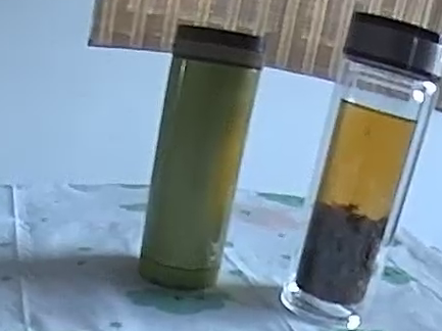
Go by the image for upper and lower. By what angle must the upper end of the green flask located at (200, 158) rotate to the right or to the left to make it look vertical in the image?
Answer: Turn it to the left by 12 degrees.
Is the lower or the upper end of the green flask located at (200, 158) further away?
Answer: The lower end.
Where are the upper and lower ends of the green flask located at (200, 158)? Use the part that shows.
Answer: (229, 29) and (174, 289)
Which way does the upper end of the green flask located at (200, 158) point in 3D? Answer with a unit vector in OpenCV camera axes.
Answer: x=0.20, y=-0.96, z=-0.17
